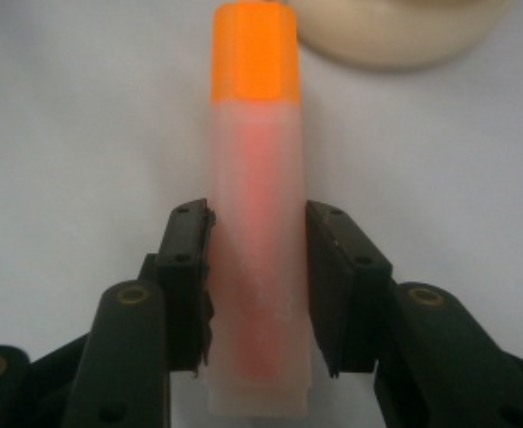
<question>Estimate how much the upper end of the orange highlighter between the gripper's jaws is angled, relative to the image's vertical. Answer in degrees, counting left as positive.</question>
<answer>2</answer>
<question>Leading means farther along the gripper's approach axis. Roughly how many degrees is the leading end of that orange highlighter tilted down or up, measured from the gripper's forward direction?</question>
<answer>57° up</answer>
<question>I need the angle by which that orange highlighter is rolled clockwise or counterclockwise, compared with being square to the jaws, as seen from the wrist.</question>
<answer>0°</answer>
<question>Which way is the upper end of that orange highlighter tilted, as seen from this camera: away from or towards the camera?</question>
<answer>Away from the camera</answer>
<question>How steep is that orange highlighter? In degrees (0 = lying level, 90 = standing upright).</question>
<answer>6°</answer>
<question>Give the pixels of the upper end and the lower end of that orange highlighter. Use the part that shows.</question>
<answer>250,2 and 263,416</answer>
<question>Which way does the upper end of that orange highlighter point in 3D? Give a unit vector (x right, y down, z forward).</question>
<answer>x=-0.03, y=-0.97, z=0.26</answer>
